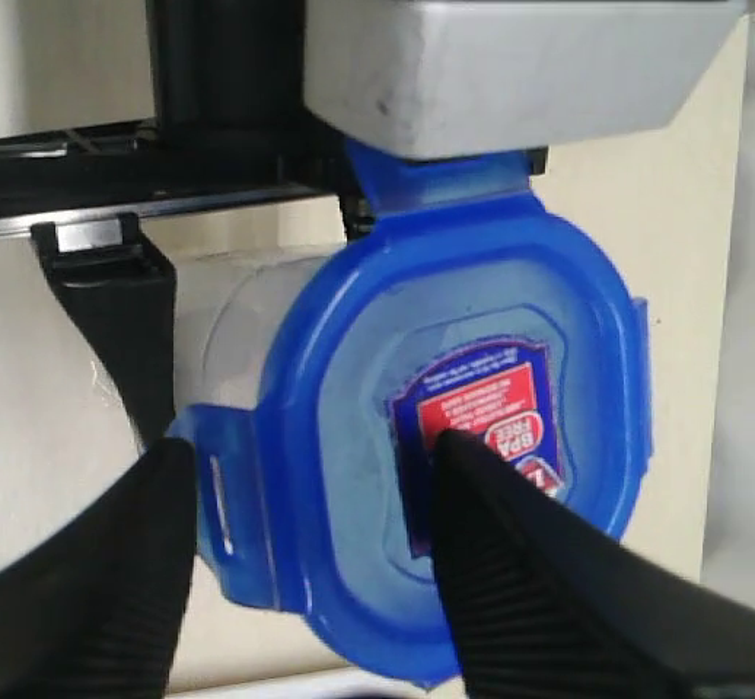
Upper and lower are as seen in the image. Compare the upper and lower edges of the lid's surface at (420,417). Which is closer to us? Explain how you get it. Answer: Normal (right, down, forward): [0.55, 0.17, -0.82]
Result: Upper.
